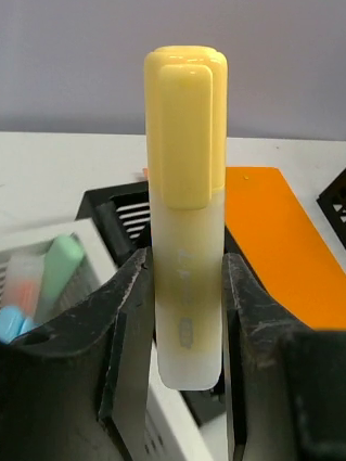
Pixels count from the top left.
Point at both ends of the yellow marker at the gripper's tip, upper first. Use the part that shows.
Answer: 183,47 and 191,389
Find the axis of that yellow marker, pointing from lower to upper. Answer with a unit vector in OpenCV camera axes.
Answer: x=-0.04, y=-0.90, z=-0.42
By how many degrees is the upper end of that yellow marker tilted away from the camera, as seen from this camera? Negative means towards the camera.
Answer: -27
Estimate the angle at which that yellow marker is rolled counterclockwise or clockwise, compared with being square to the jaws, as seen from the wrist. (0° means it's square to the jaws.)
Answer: 0°
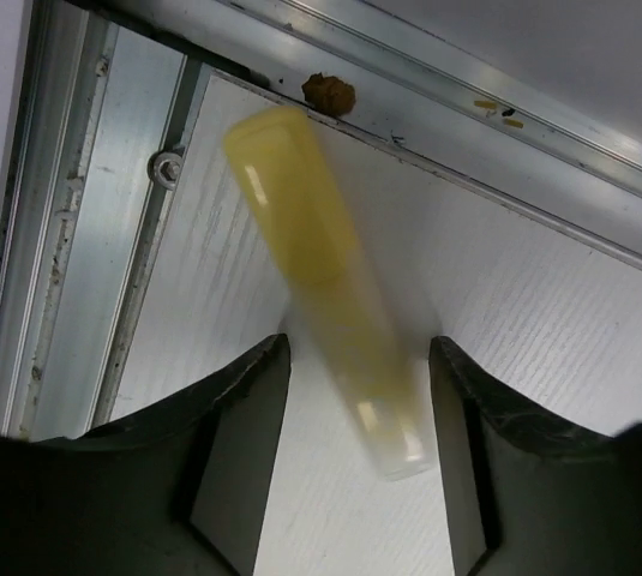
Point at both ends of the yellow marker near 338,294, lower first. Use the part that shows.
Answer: 413,473 and 261,112
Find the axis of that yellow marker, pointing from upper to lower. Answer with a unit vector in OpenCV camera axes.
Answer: x=0.38, y=0.89, z=0.25
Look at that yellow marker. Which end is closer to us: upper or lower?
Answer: the upper end
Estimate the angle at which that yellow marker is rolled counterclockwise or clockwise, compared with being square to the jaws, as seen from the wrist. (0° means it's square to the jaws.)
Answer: 24° counterclockwise
